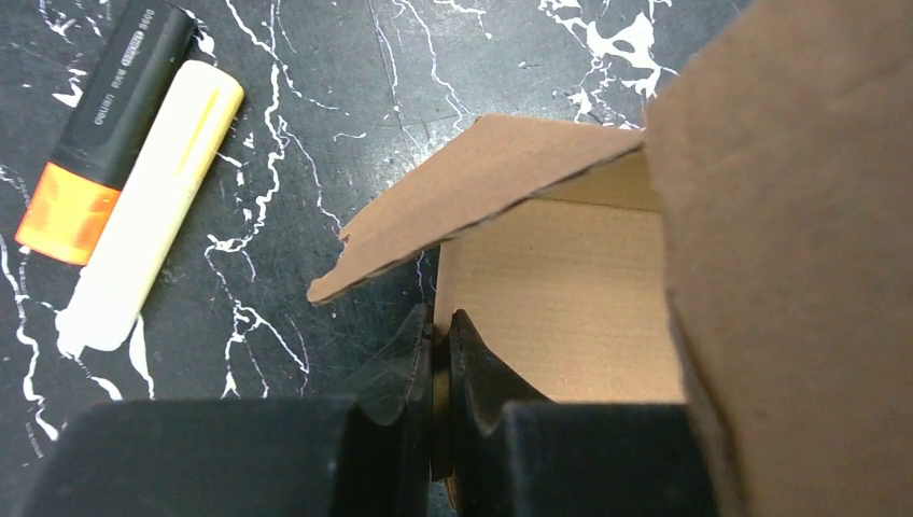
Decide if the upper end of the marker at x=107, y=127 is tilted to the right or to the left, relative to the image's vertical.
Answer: to the right
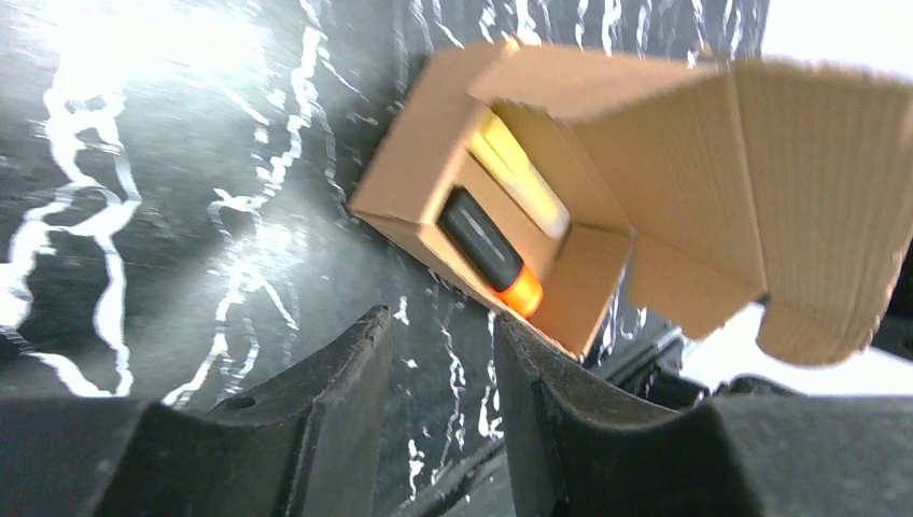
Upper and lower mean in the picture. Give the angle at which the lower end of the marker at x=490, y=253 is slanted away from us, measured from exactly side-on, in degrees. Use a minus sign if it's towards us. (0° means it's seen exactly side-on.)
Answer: 40
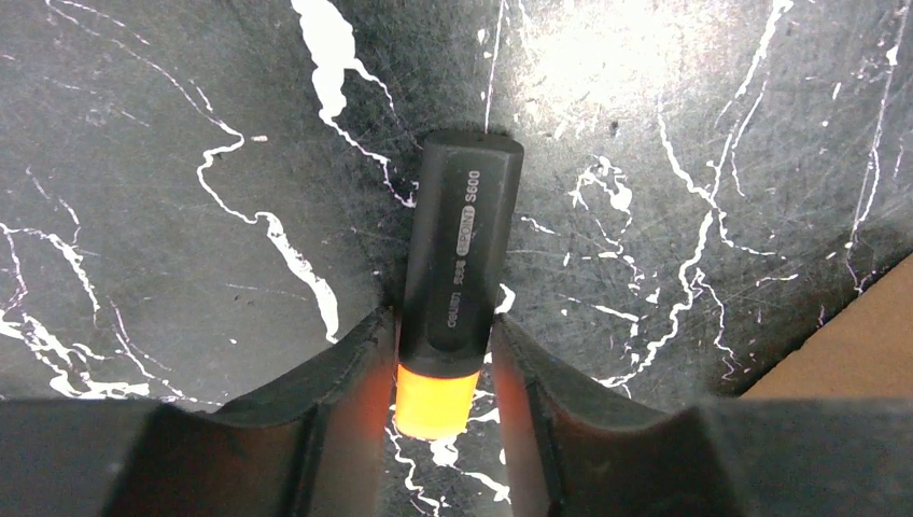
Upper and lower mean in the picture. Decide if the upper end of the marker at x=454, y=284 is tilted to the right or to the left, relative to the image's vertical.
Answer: to the right
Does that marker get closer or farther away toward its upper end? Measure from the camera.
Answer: closer
